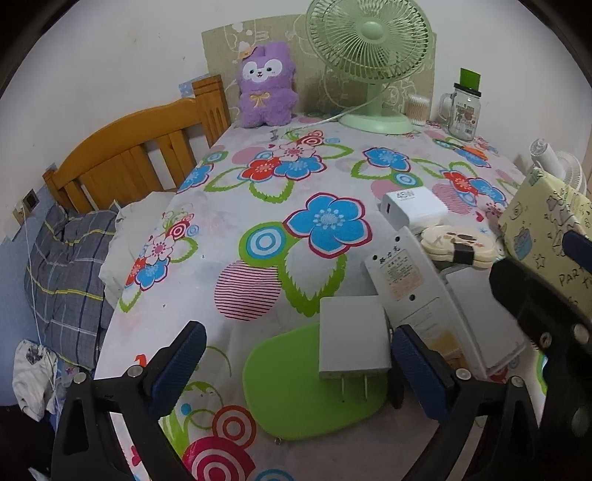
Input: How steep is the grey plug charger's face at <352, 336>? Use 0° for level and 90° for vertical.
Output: 3 deg
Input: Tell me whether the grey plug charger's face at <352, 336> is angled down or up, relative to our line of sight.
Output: up
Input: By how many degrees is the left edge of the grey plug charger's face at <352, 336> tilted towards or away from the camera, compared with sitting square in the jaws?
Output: away by 5 deg
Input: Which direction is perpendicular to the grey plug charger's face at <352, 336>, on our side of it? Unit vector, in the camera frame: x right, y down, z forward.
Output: x=-0.09, y=-0.72, z=-0.69
